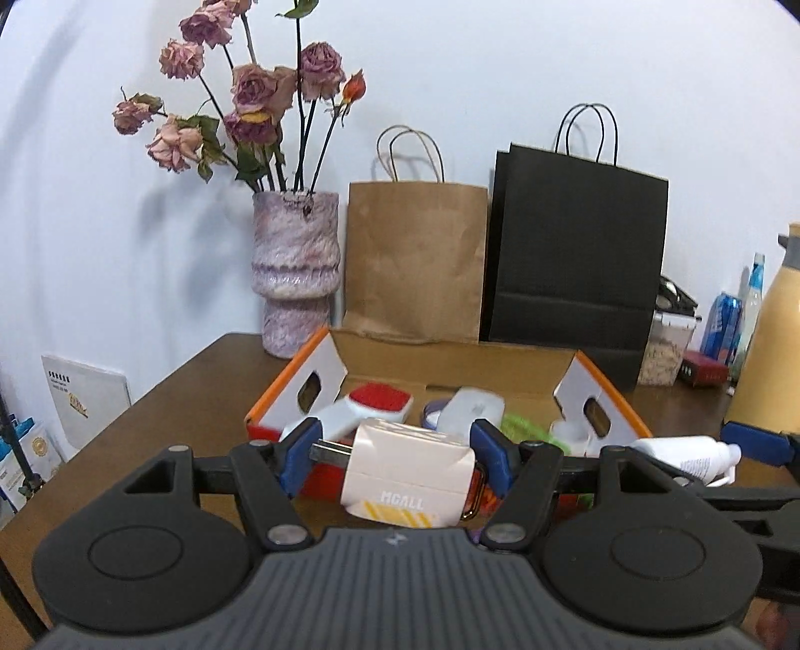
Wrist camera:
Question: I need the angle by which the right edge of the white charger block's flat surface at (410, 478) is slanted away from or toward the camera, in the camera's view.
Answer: 4° toward.

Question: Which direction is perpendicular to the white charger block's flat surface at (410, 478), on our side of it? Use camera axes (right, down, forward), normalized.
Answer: (-0.09, -0.30, -0.95)

